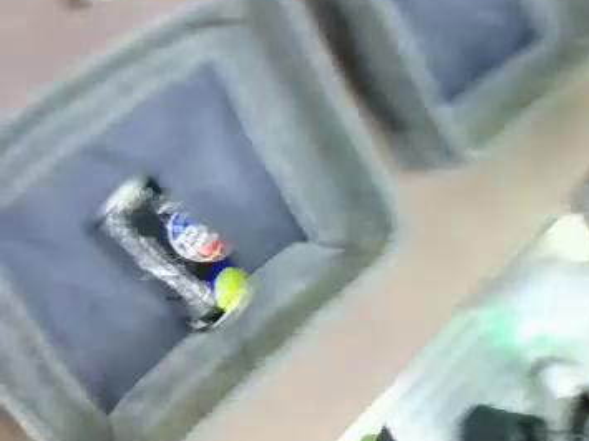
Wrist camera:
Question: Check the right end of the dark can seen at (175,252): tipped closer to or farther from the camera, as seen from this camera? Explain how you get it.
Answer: Ends: right (238,311); left (115,191)
Axis, left to right (right, down, forward): (0.67, 0.69, 0.26)
Result: Farther.

